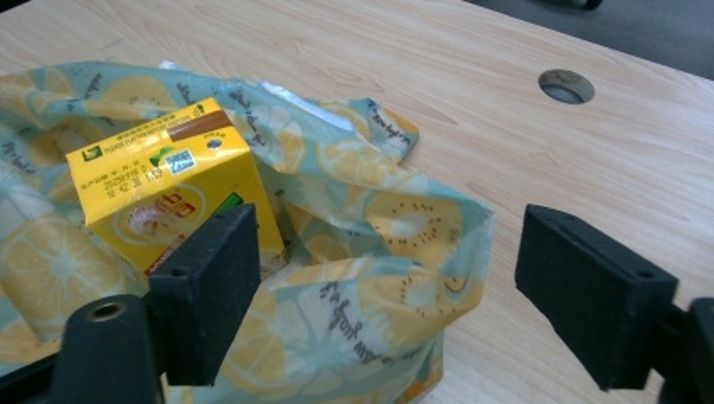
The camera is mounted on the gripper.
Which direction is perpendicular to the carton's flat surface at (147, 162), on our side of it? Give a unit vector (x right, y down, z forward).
x=-0.01, y=-0.56, z=-0.83
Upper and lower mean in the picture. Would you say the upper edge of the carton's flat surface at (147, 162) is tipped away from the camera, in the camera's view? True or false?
true
